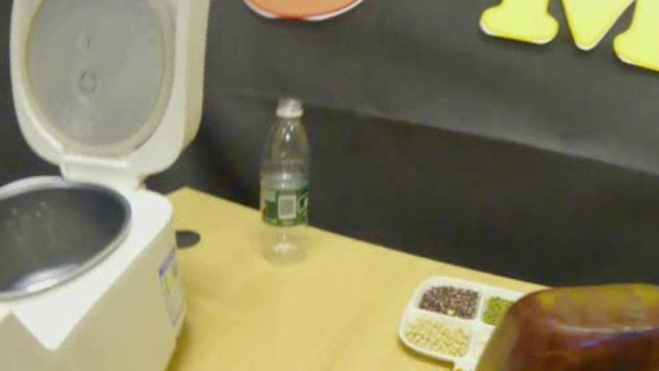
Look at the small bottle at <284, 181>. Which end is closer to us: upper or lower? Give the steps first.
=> Ends: lower <285, 263>; upper <289, 99>
Axis, upper to lower (right, down, forward): [-0.04, 0.96, 0.27]
Result: The upper end
